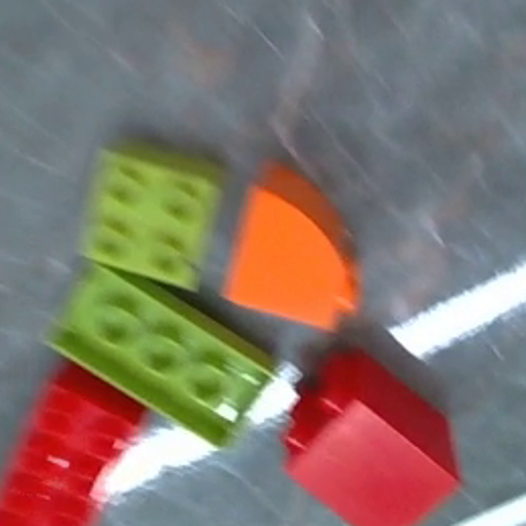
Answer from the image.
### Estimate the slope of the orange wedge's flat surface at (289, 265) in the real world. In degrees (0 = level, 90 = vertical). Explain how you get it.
Normal (right, down, forward): x=-0.09, y=0.31, z=-0.95
Up: x=-0.12, y=0.34, z=-0.93
Result: 2°

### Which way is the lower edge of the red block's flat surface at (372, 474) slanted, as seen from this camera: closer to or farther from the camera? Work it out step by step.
Normal (right, down, forward): x=-0.11, y=0.34, z=-0.94
Result: farther

